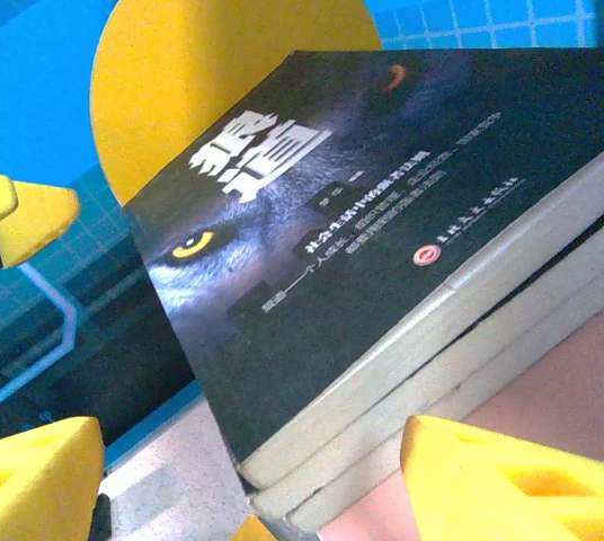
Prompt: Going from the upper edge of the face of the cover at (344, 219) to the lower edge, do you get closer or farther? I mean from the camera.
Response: Closer.

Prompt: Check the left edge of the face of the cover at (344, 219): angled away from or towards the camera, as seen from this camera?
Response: Away.

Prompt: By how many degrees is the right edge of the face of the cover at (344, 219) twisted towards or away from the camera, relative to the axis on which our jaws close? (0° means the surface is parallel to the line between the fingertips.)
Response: 31° towards.

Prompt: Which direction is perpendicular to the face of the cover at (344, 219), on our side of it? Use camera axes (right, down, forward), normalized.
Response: x=-0.46, y=-0.66, z=-0.60

